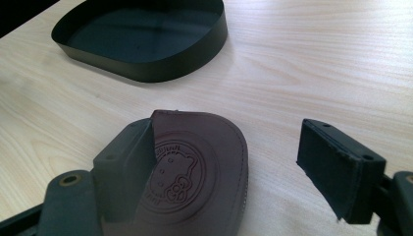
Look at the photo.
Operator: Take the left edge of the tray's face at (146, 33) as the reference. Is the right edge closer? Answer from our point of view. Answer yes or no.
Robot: yes
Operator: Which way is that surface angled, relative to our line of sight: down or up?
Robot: up
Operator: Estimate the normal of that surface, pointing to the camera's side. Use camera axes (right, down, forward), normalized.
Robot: [-0.25, -0.57, -0.78]
